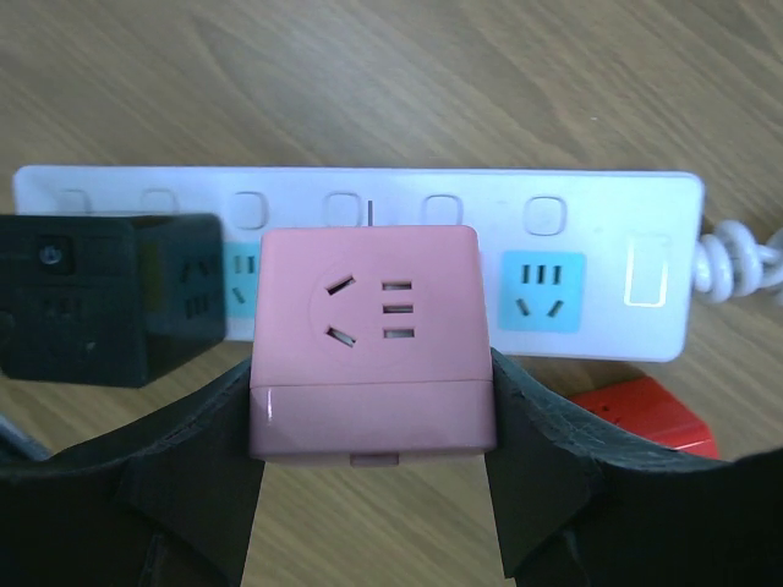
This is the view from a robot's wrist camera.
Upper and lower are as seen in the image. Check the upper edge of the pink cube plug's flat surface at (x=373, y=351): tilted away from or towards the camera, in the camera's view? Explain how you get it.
Normal (right, down, forward): [-0.01, -0.38, -0.92]
Result: Away from the camera
